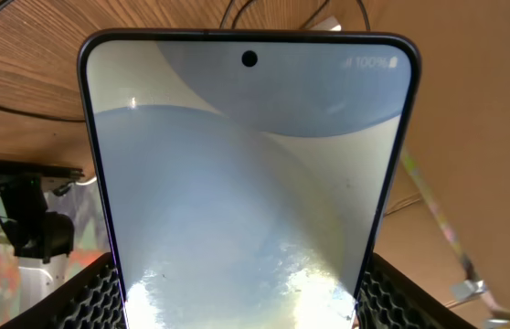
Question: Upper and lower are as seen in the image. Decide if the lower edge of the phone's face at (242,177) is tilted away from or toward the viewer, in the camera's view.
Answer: away

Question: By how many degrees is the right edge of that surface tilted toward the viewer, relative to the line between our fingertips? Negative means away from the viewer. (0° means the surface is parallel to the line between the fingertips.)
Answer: 2

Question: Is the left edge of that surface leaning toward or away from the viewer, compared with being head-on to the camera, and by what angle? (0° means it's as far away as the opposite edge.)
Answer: 0°

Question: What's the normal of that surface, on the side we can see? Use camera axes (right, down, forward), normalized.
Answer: x=0.04, y=0.39, z=-0.92

